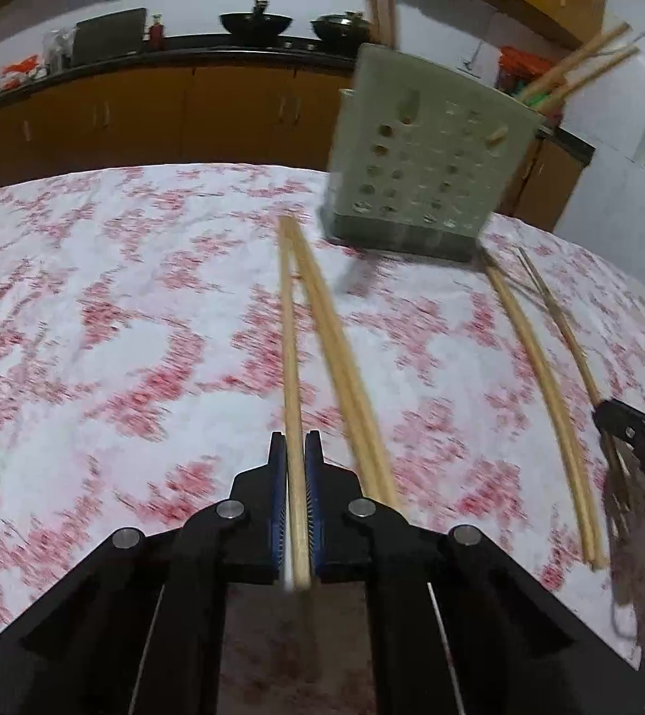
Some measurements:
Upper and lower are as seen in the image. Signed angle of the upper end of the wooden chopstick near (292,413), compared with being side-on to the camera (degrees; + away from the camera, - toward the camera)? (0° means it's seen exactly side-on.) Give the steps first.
Ends: upper (283,233); lower (302,590)
Axis, lower to upper (right, down, forward): (-0.10, -0.74, 0.67)
Result: 45
